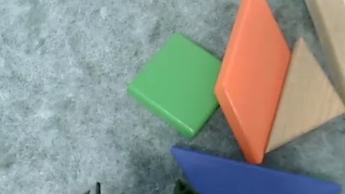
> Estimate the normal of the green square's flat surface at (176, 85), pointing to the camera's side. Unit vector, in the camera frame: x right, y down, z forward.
[-0.03, -0.33, -0.94]
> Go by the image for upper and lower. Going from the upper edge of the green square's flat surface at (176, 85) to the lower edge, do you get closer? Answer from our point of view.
Yes.
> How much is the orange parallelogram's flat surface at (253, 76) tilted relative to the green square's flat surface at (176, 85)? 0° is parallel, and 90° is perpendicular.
34°.
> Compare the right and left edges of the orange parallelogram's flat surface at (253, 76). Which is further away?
The right edge.
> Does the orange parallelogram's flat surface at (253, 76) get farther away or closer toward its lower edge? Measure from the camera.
Closer.
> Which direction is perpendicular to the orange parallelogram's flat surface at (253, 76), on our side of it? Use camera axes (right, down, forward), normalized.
[0.51, -0.16, -0.84]
